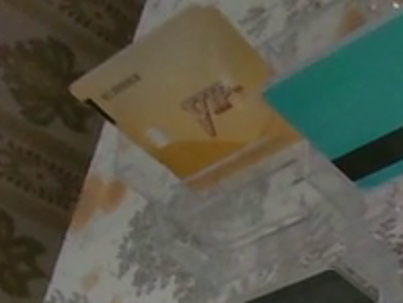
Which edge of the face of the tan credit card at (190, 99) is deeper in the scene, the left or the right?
Left.
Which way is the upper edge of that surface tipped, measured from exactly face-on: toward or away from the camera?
Toward.
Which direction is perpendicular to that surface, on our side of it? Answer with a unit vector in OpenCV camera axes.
(-0.46, 0.59, -0.66)
